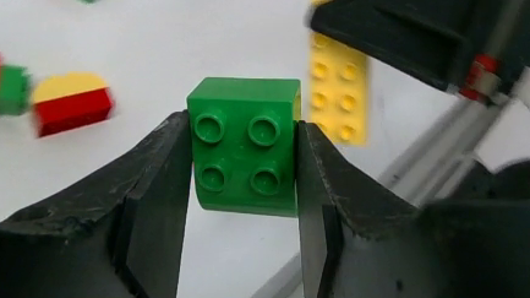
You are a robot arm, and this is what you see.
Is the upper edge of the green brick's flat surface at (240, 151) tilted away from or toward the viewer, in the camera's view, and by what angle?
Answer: 25 deg toward the viewer.
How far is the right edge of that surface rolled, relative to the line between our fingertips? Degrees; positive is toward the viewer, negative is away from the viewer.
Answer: 8
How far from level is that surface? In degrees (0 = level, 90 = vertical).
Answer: 59 deg.
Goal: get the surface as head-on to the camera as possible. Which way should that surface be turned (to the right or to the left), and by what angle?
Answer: Turn it 12 deg to the right.
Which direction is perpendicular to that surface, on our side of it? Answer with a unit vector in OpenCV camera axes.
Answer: (-0.14, 0.41, -0.90)
